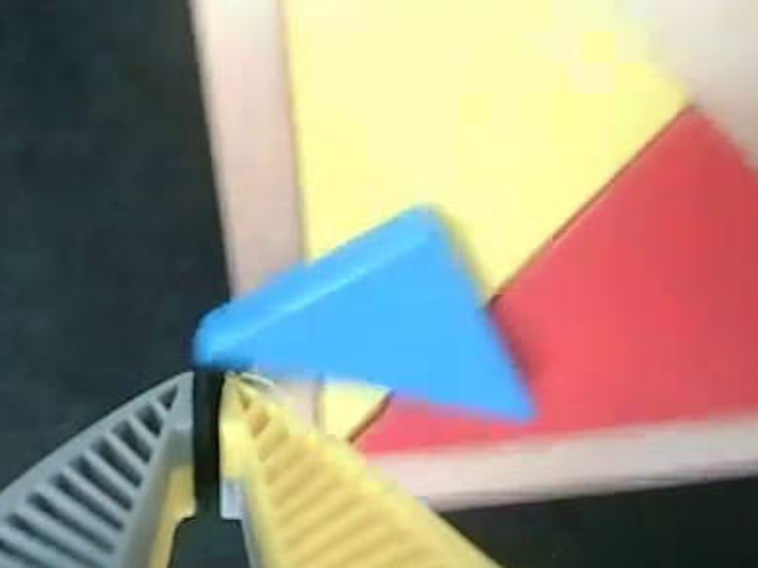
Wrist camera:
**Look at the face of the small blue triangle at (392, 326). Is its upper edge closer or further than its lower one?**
Closer

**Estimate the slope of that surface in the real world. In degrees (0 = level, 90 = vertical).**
4°

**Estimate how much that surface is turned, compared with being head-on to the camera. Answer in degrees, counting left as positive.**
-8

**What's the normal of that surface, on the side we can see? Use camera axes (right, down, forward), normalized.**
x=0.11, y=0.50, z=-0.86

